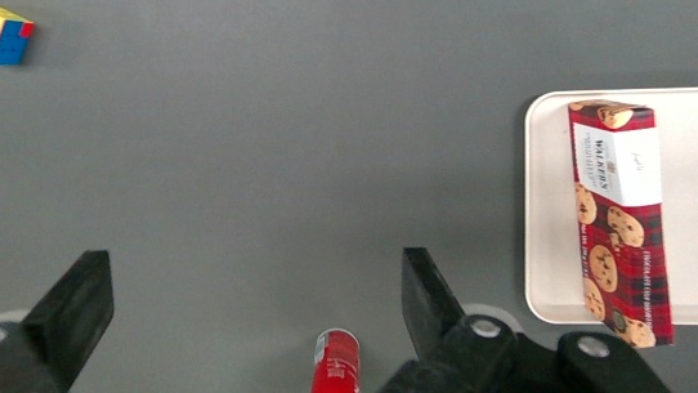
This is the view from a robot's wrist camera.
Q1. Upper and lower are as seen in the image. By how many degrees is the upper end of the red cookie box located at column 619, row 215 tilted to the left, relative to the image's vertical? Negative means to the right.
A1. 5

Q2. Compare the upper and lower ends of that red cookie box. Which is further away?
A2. Lower.

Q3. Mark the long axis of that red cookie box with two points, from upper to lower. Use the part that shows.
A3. column 611, row 99 and column 630, row 345

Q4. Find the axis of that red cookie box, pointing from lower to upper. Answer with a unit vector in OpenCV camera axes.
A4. (-0.09, -0.96, -0.27)

